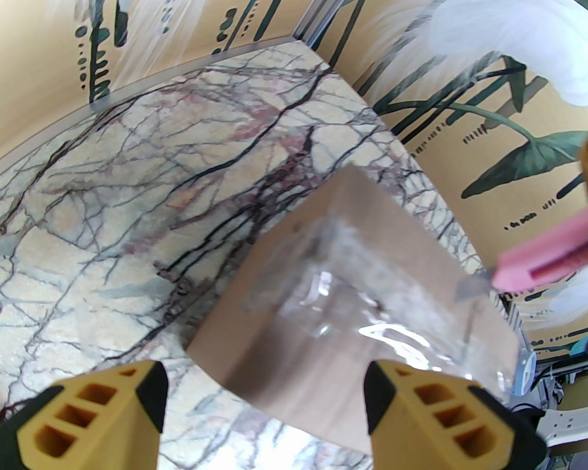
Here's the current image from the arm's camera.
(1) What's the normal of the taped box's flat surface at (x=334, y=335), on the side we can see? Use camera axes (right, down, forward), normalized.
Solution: [0.35, -0.21, -0.91]
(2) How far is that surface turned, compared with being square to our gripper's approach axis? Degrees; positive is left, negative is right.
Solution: -17
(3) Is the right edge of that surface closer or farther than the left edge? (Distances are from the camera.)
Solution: Farther.
